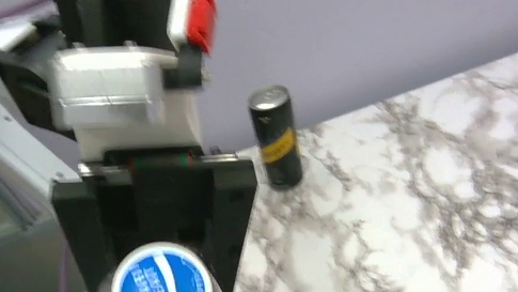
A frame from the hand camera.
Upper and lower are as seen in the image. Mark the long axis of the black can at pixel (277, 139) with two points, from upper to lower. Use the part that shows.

(265, 88) and (289, 188)

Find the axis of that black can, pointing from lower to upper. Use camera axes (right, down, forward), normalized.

(-0.24, -0.79, -0.57)

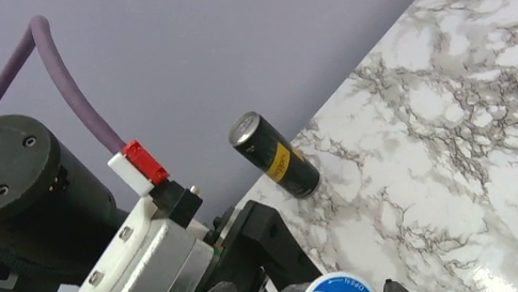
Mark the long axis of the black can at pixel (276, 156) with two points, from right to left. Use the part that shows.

(312, 192) and (237, 119)

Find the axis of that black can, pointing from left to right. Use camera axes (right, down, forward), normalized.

(0.63, 0.59, 0.50)

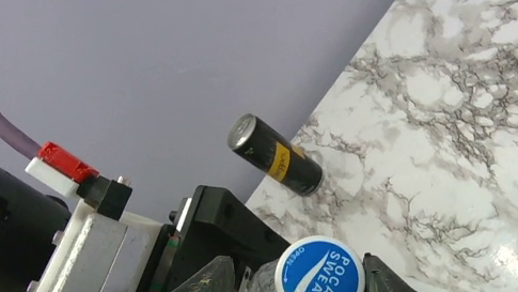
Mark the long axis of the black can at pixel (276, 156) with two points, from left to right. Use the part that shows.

(234, 124) and (317, 187)

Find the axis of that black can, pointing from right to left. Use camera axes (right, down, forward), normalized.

(-0.70, -0.52, -0.49)

